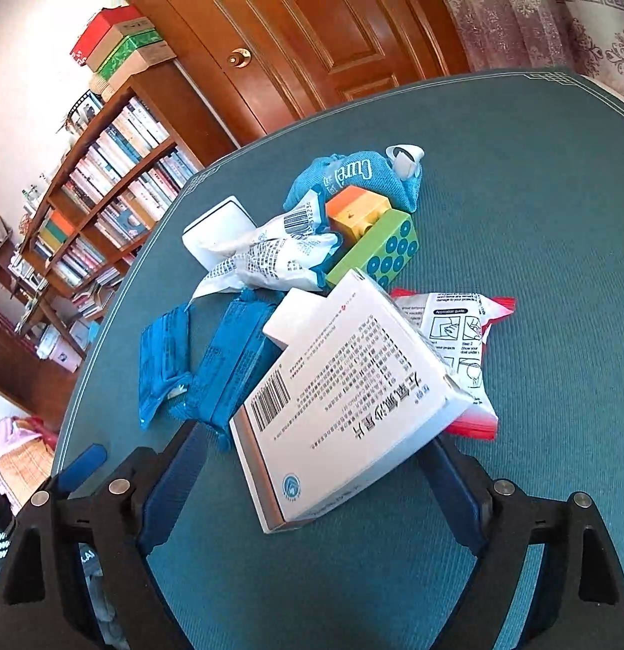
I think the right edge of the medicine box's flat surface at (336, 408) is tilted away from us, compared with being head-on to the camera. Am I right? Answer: No
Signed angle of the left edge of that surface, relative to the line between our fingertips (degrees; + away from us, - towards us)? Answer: 46
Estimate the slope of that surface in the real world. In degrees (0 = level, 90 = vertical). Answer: 21°
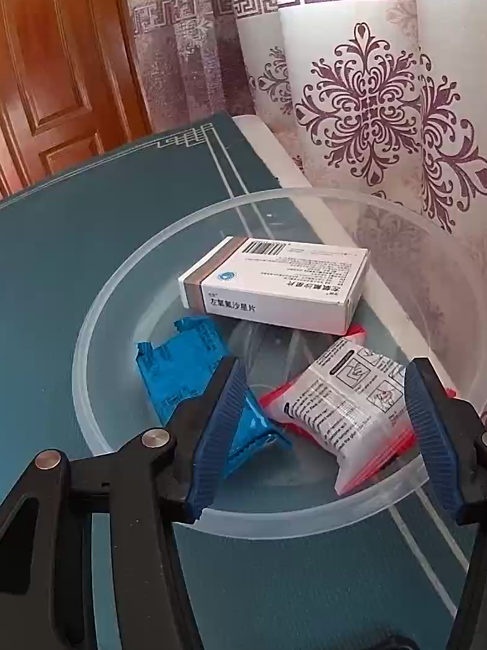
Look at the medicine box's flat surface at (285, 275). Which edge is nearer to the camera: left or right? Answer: Right
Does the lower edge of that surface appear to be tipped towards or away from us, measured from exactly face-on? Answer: Towards
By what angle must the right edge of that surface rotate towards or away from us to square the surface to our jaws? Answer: Turn it 3° away from us
